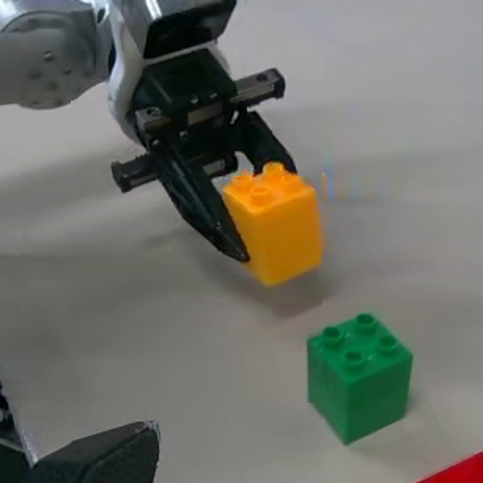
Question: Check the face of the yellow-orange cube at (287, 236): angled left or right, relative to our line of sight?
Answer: right

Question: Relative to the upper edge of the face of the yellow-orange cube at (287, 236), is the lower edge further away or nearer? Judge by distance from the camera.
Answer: further away

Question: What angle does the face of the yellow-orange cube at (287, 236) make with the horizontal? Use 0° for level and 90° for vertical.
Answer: 87°

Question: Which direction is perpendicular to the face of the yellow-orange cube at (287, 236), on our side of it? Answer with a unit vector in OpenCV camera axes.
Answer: x=0.38, y=0.43, z=-0.82

